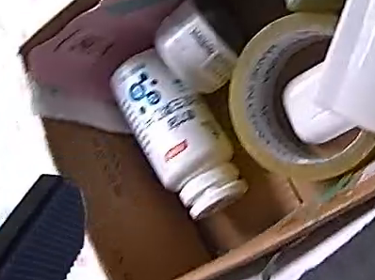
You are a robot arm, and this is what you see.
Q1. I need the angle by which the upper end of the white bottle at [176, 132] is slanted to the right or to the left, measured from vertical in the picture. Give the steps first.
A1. Ends: upper [132, 56]; lower [222, 207]
Result: left by 31 degrees

